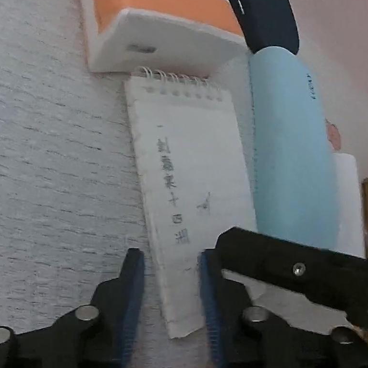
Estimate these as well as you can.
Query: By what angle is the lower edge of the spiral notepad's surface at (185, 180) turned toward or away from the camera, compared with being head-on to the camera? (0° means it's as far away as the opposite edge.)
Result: 15 deg toward
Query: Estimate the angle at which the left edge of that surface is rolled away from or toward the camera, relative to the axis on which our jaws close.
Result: 33 deg toward
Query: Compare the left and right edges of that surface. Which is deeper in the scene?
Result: right
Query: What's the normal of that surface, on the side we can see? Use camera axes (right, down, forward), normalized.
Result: x=0.58, y=-0.21, z=-0.79
